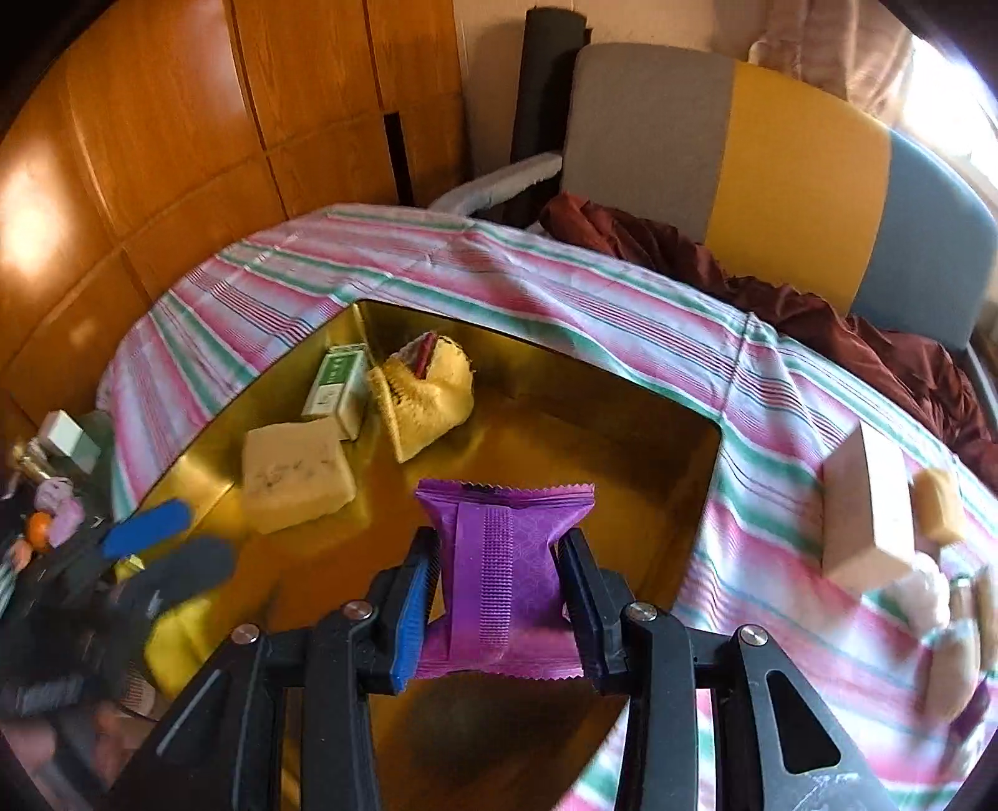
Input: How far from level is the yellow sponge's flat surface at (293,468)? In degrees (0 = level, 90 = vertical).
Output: 12 degrees
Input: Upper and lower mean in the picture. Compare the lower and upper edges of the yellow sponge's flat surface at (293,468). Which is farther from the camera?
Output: upper
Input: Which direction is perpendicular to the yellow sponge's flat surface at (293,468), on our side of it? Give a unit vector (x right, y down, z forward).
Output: x=0.14, y=-0.64, z=-0.76
